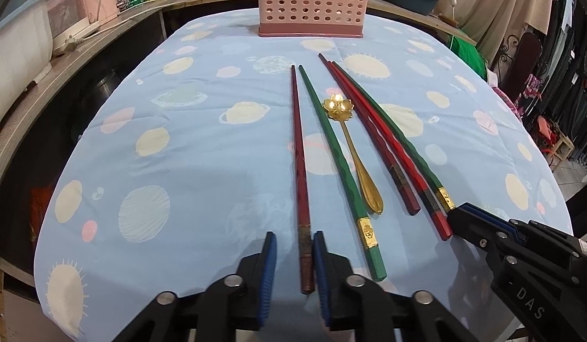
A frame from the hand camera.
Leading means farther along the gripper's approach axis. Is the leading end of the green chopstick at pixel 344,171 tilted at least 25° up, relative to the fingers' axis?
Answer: Yes
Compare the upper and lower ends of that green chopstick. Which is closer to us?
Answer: The lower end
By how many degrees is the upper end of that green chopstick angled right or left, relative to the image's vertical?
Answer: 21° left
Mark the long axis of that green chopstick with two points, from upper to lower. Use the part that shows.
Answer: 299,65 and 381,280
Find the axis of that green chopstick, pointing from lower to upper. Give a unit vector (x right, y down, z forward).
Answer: [-0.18, -0.78, 0.60]
